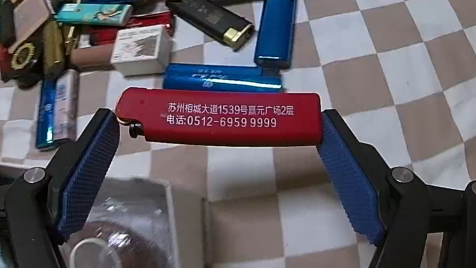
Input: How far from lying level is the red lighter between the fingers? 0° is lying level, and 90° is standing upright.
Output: 13°
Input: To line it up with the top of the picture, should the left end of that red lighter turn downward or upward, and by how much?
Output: turn it down by 2°
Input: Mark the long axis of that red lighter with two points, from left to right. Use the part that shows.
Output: (x=114, y=112) and (x=324, y=120)
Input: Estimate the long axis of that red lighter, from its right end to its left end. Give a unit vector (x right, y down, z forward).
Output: [-1.00, -0.03, -0.03]
